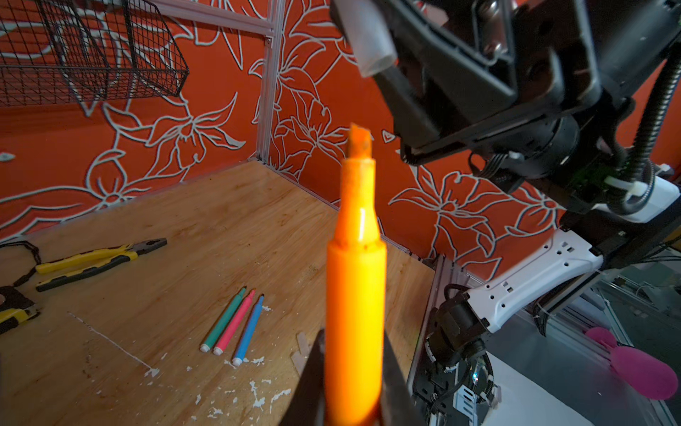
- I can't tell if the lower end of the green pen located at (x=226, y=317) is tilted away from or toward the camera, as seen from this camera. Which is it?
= toward
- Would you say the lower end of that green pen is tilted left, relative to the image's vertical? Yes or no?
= yes
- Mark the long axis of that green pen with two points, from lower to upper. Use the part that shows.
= (x=203, y=352) and (x=245, y=287)
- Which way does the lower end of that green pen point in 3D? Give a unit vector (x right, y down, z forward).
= x=-0.21, y=0.54, z=-0.82
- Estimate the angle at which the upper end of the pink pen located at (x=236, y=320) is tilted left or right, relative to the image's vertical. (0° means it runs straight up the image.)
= 31° right
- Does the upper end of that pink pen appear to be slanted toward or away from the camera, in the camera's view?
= away
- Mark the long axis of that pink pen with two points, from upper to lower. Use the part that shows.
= (x=255, y=289) and (x=215, y=354)
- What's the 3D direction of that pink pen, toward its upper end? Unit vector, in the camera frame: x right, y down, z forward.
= x=0.21, y=-0.53, z=0.82
